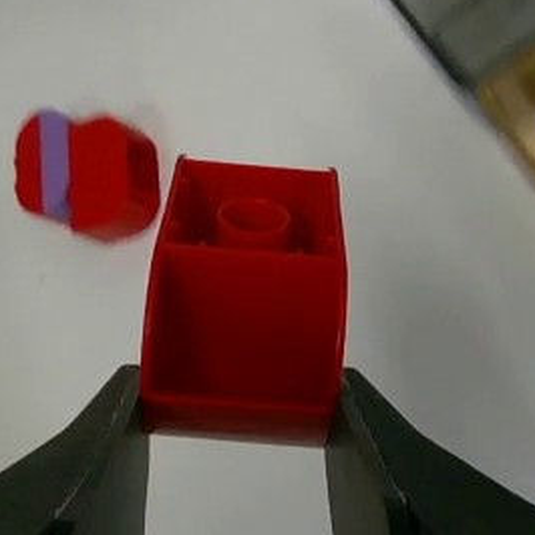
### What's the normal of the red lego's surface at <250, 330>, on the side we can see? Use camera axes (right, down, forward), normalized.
x=-0.02, y=0.16, z=-0.99

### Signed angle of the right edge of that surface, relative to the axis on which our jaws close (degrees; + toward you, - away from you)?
3

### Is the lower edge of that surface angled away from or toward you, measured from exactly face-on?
Away.

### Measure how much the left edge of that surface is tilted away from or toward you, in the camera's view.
3° away.

